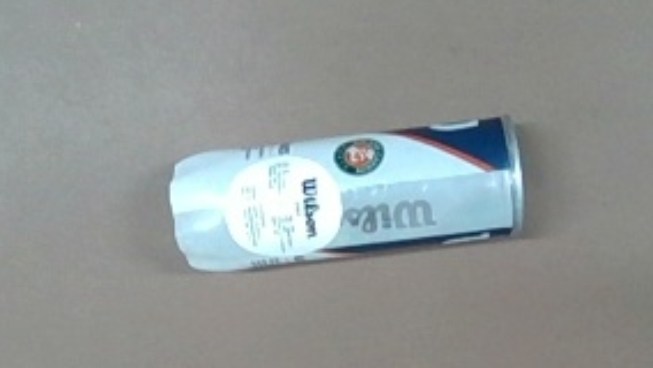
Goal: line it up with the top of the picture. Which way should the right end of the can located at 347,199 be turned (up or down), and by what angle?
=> turn it down by 7 degrees
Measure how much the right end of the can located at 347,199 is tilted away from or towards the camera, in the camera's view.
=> towards the camera by 3 degrees
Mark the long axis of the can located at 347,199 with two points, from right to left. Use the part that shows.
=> 522,178 and 172,219
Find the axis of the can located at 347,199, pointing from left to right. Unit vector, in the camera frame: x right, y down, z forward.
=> x=0.99, y=-0.12, z=-0.07
